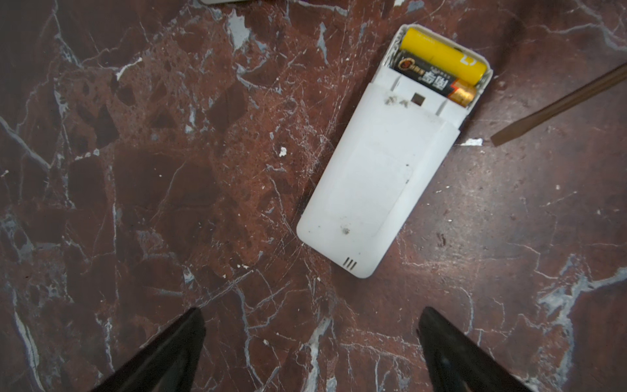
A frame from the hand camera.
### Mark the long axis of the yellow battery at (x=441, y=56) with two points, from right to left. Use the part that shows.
(x=481, y=76) and (x=404, y=36)

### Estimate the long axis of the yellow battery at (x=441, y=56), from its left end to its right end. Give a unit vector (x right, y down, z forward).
x=0.86, y=0.51, z=-0.11

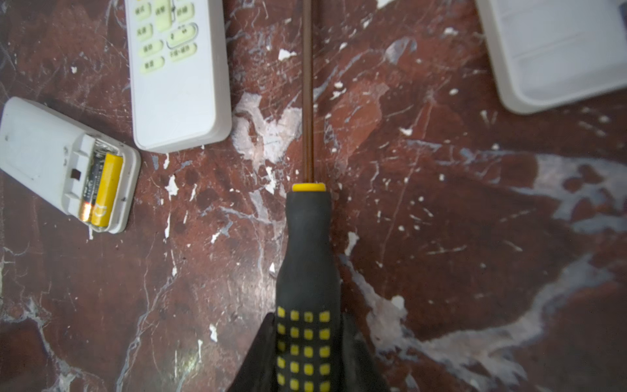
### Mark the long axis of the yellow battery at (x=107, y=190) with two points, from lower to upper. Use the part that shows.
(x=100, y=226) and (x=115, y=154)

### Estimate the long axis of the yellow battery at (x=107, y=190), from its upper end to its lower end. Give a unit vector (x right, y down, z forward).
x=-0.32, y=0.94, z=0.09

